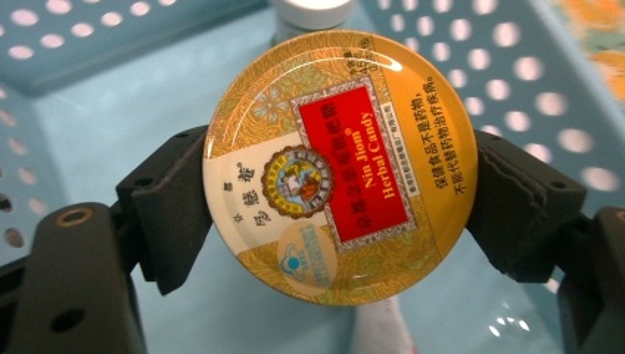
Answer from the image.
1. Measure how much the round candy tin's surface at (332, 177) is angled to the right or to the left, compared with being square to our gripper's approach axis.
Right by 1 deg
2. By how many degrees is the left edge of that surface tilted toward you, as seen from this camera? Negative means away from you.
4
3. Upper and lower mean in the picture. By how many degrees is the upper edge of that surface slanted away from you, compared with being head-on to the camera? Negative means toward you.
-1
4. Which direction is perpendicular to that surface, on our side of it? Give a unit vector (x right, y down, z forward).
x=0.01, y=0.02, z=-1.00
